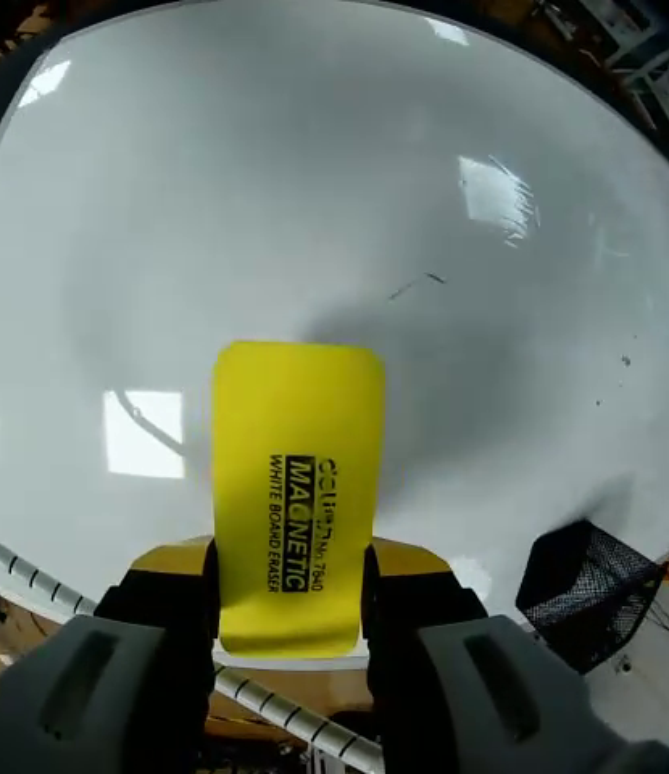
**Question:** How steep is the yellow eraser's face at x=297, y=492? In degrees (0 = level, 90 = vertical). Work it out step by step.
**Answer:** Normal (right, down, forward): x=0.14, y=-0.05, z=-0.99
Up: x=0.13, y=0.08, z=-0.99
Result: 7 degrees

